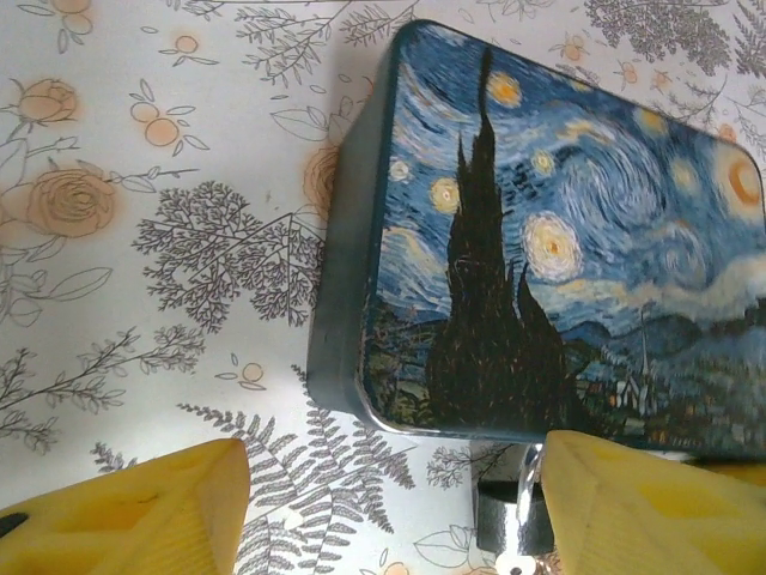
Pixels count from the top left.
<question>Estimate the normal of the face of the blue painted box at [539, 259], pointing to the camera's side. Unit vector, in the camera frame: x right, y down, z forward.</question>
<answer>(0.36, -0.19, -0.91)</answer>
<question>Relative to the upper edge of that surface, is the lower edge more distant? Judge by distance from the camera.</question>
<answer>no</answer>
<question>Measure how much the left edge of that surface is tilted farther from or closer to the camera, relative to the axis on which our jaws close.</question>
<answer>22 degrees closer</answer>
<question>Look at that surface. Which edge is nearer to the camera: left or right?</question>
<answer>left</answer>
